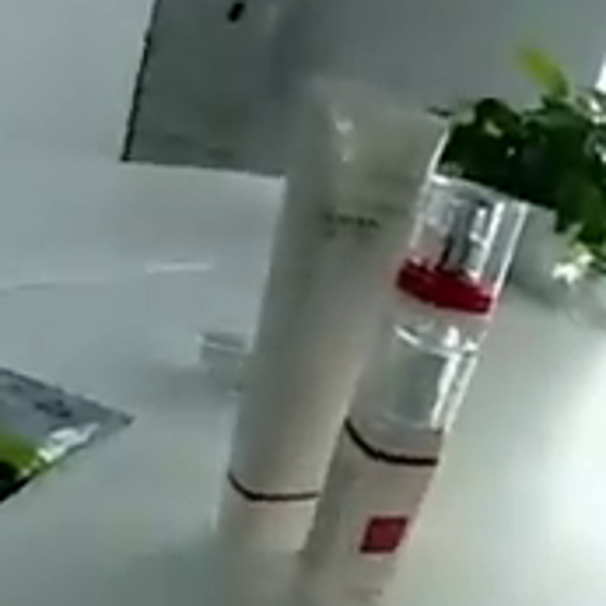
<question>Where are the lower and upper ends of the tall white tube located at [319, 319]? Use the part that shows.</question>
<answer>[255, 549] and [383, 92]</answer>
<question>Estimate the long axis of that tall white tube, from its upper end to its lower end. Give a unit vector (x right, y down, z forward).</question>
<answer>[-0.25, 0.94, 0.23]</answer>
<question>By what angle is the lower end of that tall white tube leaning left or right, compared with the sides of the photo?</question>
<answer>16 degrees left</answer>
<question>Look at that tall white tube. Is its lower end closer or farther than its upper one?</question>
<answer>farther</answer>
